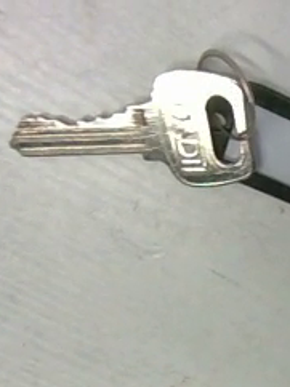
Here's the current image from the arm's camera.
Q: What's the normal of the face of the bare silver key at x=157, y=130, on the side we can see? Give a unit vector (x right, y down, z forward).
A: x=-0.28, y=0.43, z=-0.86
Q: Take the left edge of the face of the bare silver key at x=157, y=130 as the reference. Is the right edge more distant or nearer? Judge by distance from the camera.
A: nearer
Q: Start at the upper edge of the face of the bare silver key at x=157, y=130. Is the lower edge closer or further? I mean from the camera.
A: further
